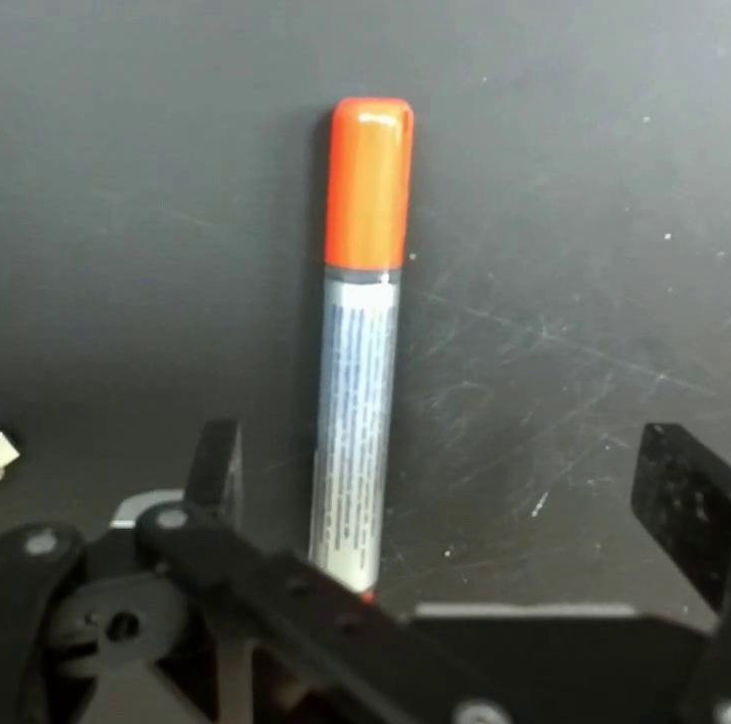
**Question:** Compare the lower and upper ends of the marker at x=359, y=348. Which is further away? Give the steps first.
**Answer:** Ends: upper x=373, y=98; lower x=345, y=592
Axis, lower to upper (right, down, forward): x=0.06, y=-0.94, z=-0.35
Result: Lower.

